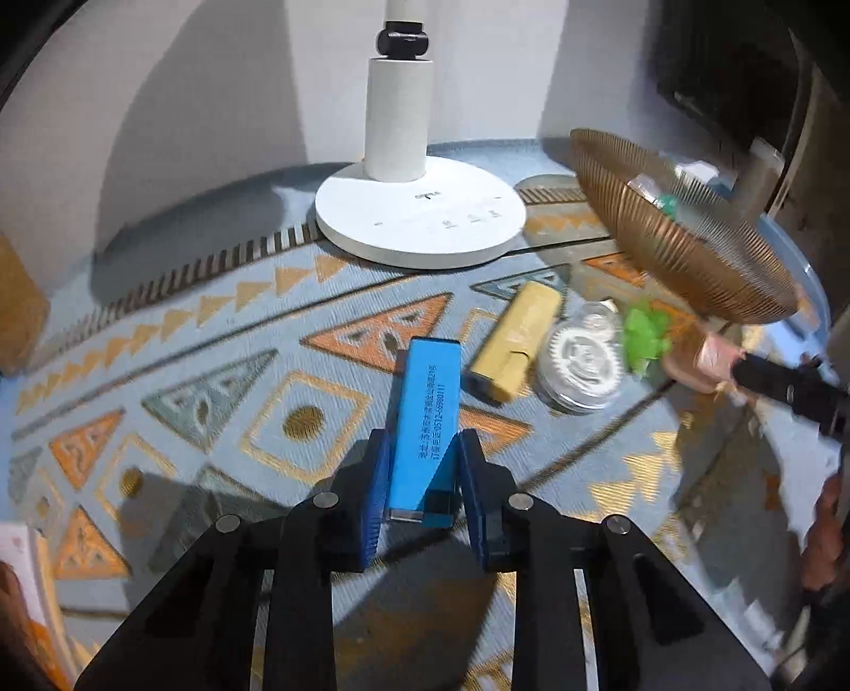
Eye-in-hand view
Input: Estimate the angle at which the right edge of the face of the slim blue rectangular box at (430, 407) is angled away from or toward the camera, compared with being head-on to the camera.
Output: 6° away
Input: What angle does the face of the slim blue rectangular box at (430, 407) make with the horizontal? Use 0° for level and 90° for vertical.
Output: 1°
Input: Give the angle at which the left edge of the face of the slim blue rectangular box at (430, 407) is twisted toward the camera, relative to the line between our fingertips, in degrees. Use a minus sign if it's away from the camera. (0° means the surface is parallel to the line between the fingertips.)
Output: 3
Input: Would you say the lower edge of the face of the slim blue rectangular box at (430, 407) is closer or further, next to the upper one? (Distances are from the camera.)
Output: Closer
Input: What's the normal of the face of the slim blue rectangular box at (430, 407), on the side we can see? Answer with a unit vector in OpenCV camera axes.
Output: (0.08, -0.61, -0.79)
